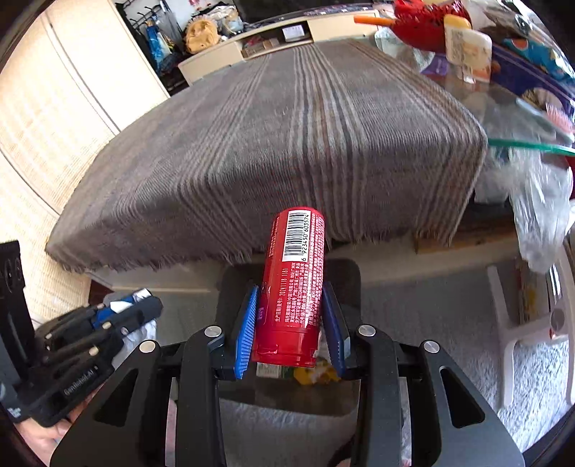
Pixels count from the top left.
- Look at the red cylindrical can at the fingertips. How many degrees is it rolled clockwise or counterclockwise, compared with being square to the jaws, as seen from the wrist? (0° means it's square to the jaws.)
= 10 deg CW
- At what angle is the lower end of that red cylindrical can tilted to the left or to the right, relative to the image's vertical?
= 7 deg left
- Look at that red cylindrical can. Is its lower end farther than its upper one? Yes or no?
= no
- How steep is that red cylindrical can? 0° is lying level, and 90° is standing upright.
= 2 deg
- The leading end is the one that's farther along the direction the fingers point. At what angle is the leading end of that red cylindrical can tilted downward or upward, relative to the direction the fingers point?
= 47 deg up
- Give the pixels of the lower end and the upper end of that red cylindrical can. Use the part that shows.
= column 279, row 365 and column 300, row 206
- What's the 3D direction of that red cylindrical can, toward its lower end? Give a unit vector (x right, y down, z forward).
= x=-0.13, y=0.87, z=-0.47
